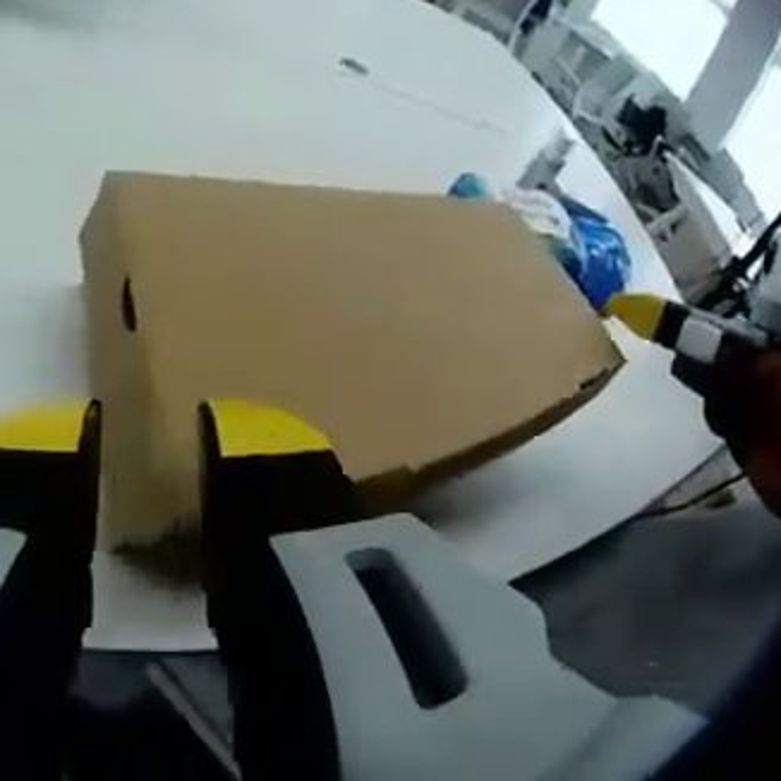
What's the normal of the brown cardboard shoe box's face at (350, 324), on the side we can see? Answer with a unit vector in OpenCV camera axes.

(0.56, -0.44, -0.70)

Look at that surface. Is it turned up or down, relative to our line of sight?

Up

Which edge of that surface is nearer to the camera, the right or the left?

The left edge

